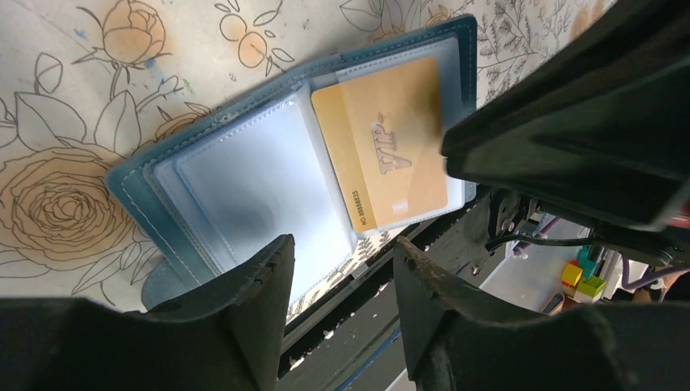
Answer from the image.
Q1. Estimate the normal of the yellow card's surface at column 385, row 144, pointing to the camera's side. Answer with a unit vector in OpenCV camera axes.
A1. (0.14, 0.60, -0.79)

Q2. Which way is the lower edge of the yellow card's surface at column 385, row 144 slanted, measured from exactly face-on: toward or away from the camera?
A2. Away.

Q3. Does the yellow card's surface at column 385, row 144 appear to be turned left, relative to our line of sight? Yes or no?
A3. No.

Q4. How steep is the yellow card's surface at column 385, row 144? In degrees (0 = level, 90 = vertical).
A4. 34°.

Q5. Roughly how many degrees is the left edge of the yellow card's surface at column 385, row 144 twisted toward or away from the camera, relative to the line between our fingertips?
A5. 8° toward.

